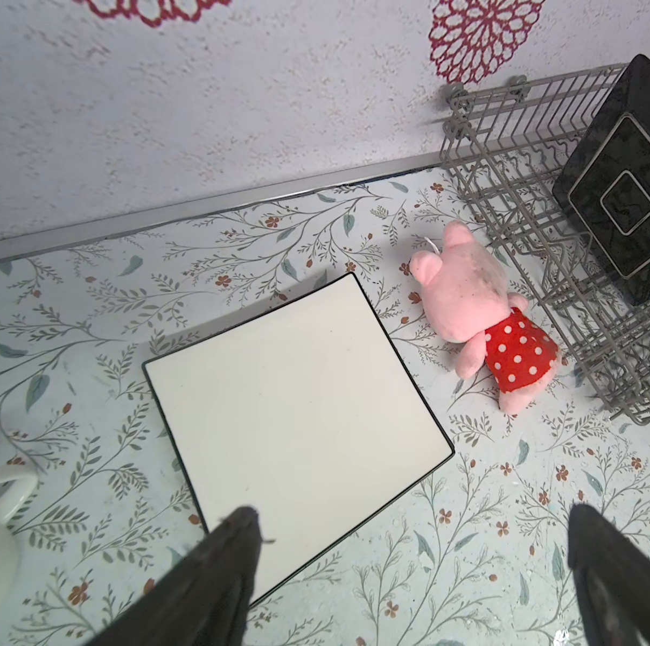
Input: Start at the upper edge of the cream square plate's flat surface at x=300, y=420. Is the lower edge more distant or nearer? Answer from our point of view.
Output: Nearer
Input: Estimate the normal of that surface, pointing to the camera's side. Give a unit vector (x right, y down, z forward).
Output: x=0.01, y=-0.40, z=-0.92
